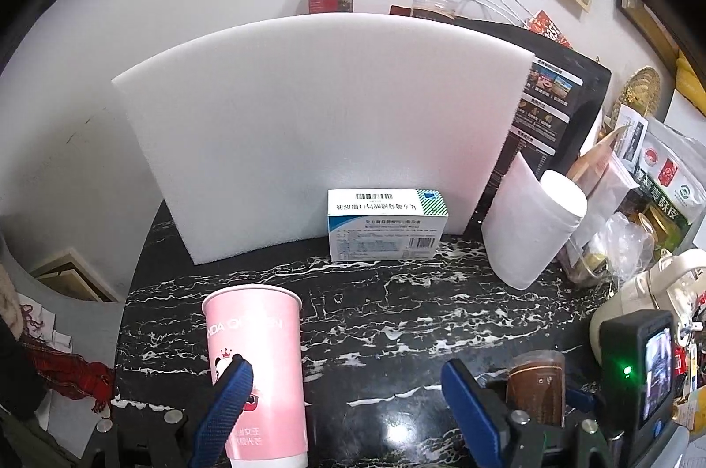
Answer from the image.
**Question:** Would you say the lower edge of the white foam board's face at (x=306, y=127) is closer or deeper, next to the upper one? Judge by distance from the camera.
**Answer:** deeper

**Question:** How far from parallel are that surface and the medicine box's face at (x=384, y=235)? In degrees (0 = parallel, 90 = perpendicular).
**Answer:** 5°

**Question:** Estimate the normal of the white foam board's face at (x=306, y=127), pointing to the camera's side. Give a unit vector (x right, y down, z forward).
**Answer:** [0.11, 0.76, -0.64]

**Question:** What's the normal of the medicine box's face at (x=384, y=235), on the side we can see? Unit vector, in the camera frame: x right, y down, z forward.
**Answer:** [0.05, 0.71, -0.70]

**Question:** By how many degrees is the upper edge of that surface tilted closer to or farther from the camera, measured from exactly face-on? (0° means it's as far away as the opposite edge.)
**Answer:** closer by 46°

